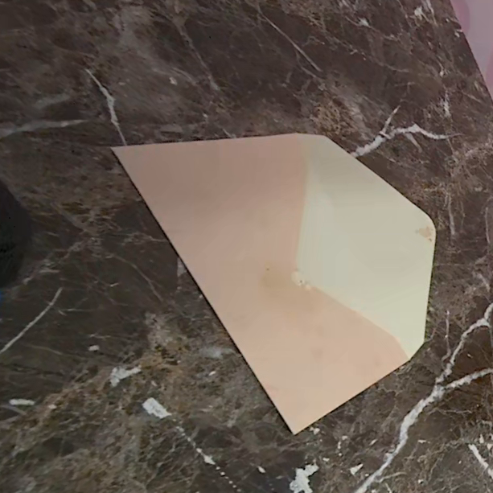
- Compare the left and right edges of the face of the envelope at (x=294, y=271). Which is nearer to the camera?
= left
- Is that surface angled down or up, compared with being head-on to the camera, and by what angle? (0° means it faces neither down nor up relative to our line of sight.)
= up by 23 degrees
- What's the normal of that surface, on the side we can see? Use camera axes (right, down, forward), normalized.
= [0.50, -0.35, -0.79]
